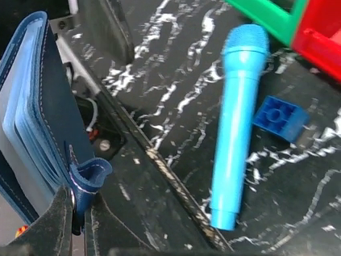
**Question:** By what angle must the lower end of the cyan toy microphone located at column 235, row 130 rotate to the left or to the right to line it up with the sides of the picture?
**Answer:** turn it right by 7 deg

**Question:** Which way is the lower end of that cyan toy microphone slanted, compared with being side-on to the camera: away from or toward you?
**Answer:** toward

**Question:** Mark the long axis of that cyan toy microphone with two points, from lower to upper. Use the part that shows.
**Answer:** column 222, row 229 and column 247, row 24

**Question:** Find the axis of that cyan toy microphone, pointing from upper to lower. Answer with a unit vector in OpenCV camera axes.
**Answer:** (-0.12, 0.99, -0.12)

